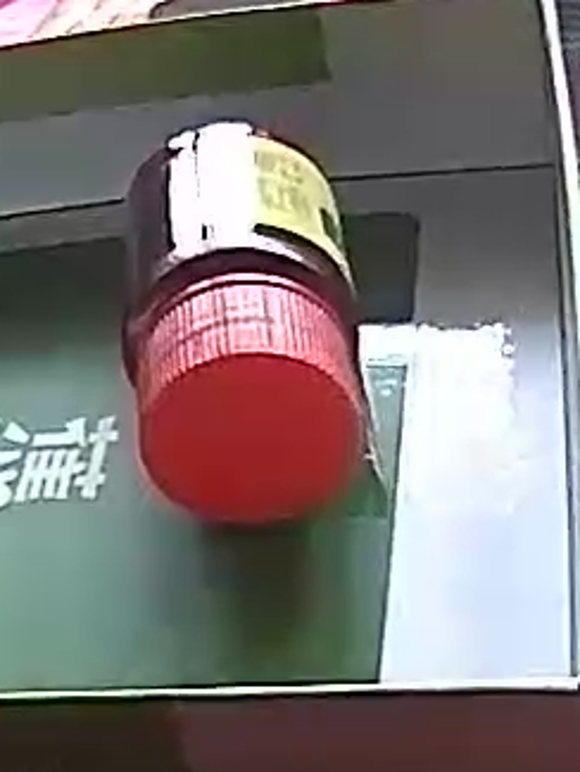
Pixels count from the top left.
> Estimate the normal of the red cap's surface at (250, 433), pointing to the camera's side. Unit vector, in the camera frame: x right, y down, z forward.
(0.03, 0.51, -0.86)
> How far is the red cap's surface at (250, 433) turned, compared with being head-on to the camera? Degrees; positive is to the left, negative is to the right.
-1
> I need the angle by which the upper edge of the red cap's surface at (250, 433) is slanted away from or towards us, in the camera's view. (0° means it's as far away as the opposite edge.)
Towards by 32 degrees.
